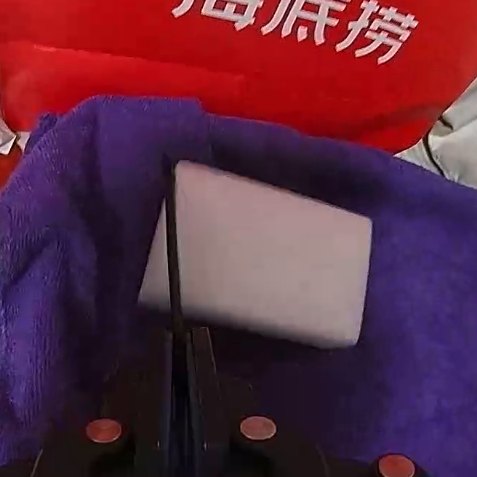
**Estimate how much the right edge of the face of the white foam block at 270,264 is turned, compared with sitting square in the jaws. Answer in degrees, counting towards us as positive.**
-6

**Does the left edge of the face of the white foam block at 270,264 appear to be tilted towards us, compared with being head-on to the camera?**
yes

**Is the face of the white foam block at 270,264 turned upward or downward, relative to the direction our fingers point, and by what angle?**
up by 29 degrees

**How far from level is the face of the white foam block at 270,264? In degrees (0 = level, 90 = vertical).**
16 degrees

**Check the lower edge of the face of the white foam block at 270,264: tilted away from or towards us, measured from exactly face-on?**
towards

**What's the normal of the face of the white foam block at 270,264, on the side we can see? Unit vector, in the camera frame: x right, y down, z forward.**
x=0.26, y=-0.21, z=-0.94

